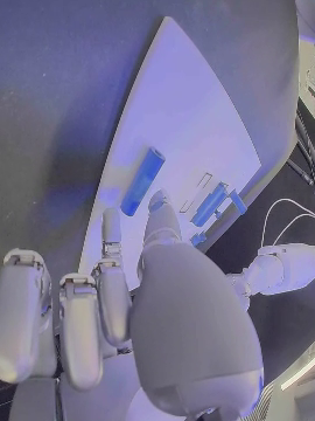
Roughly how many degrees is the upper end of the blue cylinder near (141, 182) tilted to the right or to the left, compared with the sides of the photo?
29 deg right

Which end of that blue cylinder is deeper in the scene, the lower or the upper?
Lower

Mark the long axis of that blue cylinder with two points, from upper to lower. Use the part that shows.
(159, 152) and (124, 213)

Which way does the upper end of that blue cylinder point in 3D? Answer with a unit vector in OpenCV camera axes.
[0.58, -0.70, -0.41]

